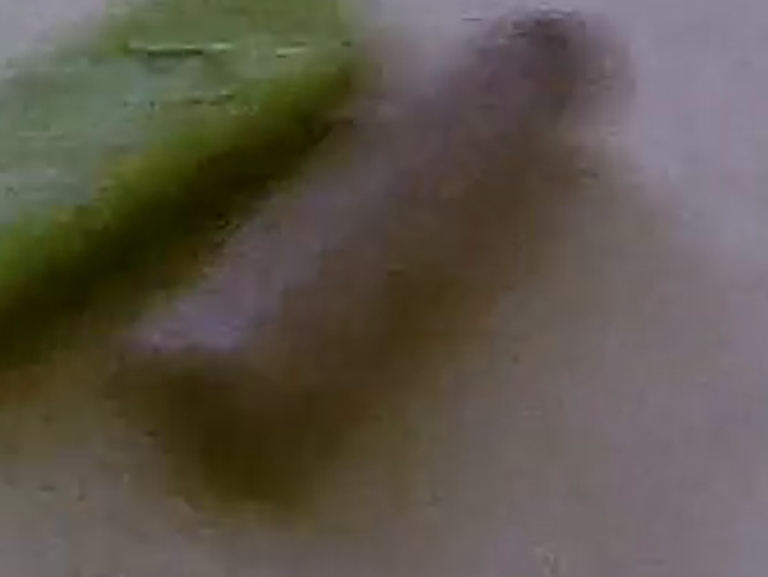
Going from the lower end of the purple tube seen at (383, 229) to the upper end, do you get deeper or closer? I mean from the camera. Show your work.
Ends: upper (580, 9); lower (184, 447)
Axis, lower to upper (right, down, forward): [0.55, -0.63, 0.55]
Result: Deeper
